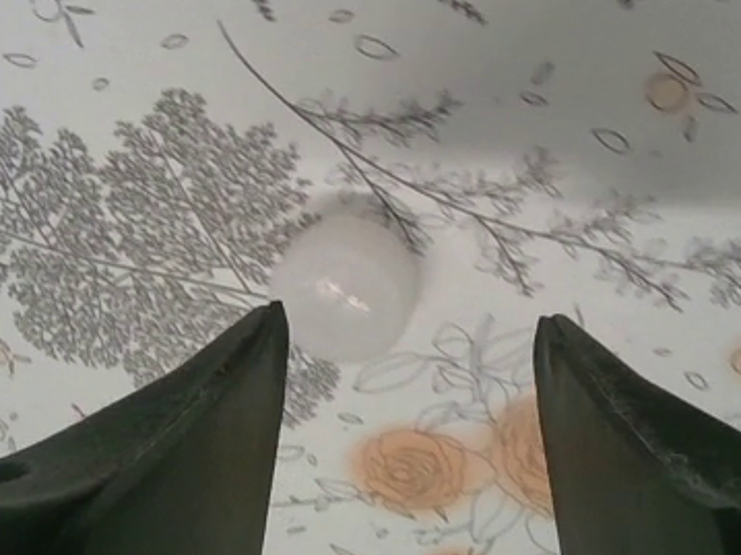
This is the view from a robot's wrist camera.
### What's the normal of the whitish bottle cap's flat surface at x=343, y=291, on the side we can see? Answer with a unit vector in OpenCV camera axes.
(-0.23, 0.47, -0.85)

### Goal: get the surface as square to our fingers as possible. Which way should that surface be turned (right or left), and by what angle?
turn it 11° right

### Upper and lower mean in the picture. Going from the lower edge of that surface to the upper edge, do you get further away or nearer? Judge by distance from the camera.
nearer

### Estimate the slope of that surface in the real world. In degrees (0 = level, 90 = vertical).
0°

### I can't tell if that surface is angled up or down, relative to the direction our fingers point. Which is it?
up

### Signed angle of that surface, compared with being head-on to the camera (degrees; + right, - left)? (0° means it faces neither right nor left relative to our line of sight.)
-17

